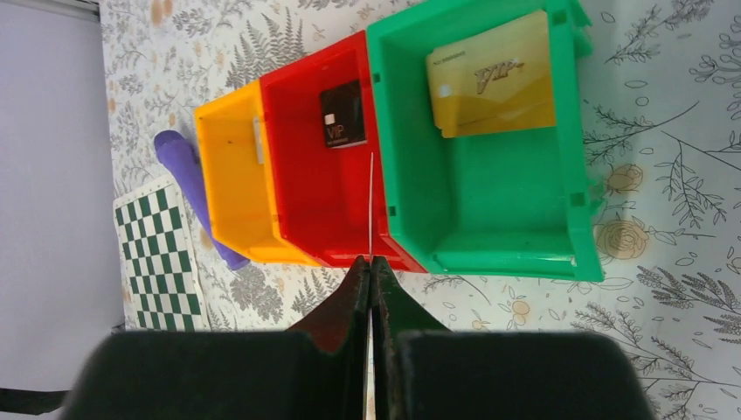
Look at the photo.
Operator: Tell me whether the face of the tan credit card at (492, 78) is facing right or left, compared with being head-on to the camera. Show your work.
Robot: Normal (right, down, forward): x=-0.61, y=0.17, z=-0.77
Result: Left
